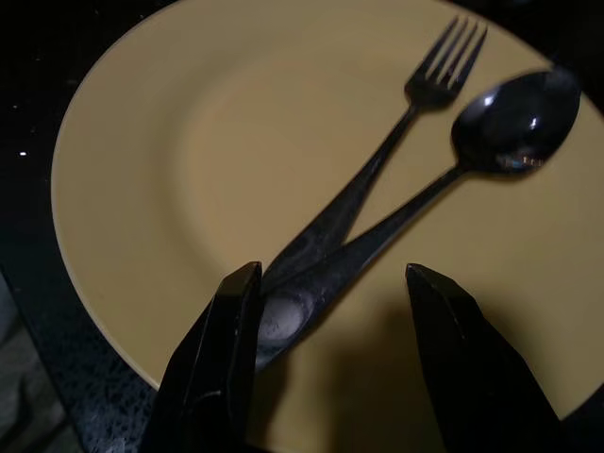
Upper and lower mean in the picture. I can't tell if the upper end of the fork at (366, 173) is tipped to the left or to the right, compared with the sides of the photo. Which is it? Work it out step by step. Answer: Ends: upper (478, 23); lower (272, 300)
Result: right
